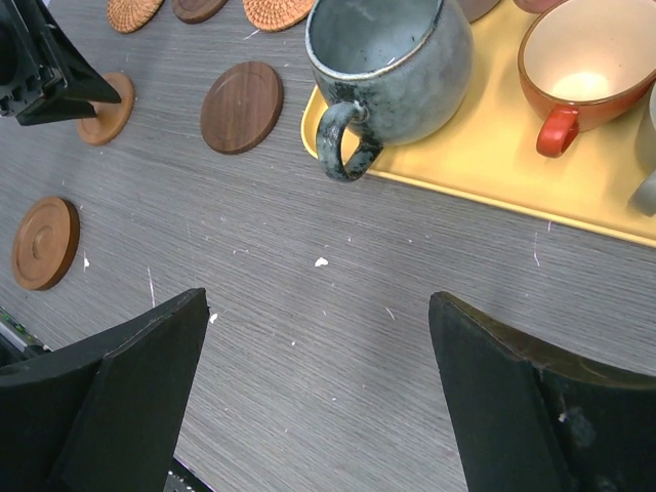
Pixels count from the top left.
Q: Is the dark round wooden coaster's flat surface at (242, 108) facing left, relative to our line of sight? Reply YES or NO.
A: YES
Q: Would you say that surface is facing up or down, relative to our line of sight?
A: up
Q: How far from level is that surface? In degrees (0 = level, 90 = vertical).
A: 0°
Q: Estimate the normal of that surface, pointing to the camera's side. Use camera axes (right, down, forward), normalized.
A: [-0.44, -0.21, -0.88]
